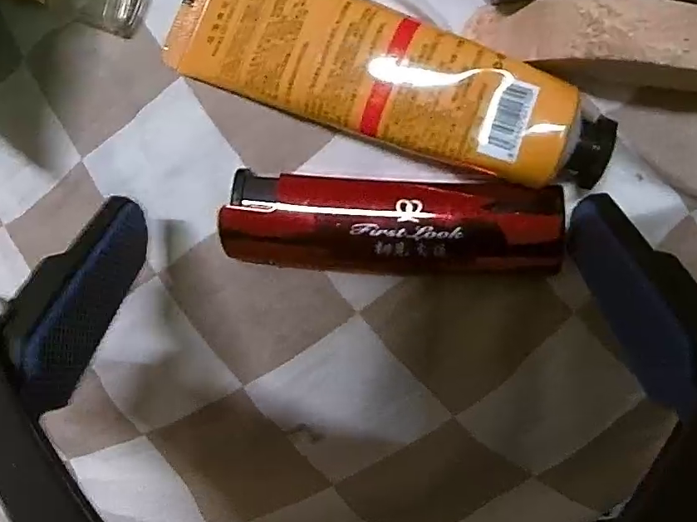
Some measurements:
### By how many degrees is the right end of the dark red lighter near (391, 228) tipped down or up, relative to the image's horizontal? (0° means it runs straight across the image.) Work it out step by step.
Ends: right (564, 232); left (219, 211)
Result: Down by 4°.

